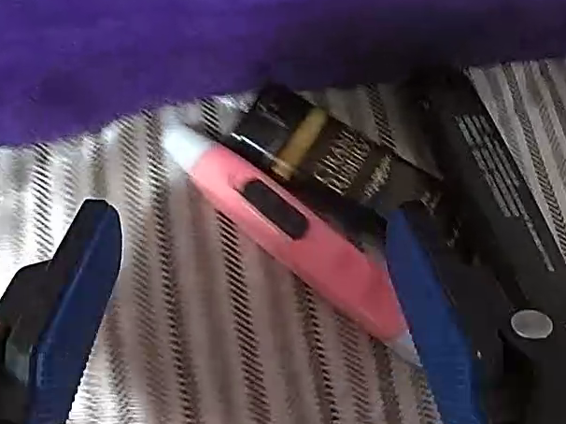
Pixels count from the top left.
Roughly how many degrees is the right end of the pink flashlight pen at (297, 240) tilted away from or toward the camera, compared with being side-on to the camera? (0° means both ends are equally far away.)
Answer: 5 deg toward the camera
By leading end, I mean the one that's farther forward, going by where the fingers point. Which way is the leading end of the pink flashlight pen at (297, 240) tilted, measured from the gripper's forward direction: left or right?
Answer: Left
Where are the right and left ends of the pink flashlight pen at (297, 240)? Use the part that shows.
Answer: (428, 350) and (169, 124)
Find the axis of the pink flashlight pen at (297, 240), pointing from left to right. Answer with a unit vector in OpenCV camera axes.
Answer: (0.74, 0.66, -0.13)
